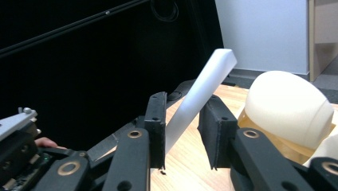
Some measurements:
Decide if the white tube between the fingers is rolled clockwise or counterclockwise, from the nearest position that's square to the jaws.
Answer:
CW
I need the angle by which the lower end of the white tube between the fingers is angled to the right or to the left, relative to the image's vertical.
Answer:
35° left
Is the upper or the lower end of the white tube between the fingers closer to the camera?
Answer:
upper
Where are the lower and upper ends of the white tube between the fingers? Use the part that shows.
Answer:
(161, 149) and (231, 49)
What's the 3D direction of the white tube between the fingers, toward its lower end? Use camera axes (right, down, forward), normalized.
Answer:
[-0.52, 0.81, 0.26]
